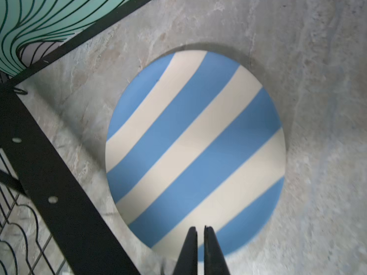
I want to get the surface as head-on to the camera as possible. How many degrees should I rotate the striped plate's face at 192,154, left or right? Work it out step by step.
Normal (right, down, forward): x=-0.42, y=-0.08, z=-0.90
Result: Turn it right by 22 degrees
